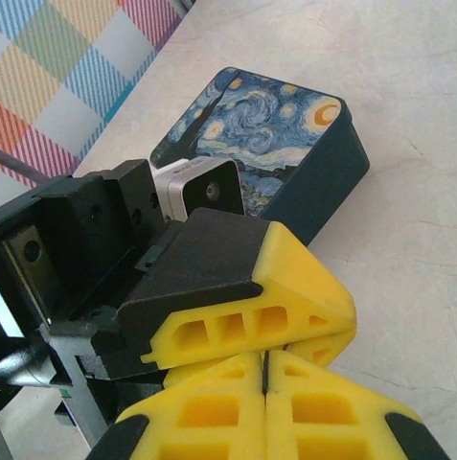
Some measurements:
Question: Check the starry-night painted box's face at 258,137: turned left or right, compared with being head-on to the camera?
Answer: Left

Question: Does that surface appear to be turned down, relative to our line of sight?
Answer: No

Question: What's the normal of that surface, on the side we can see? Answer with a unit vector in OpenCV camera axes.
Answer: (-0.55, -0.44, -0.71)

